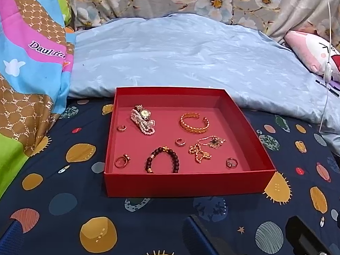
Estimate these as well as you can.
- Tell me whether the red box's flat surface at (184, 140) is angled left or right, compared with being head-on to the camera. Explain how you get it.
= Normal (right, down, forward): x=0.10, y=-0.80, z=-0.59
Result: right
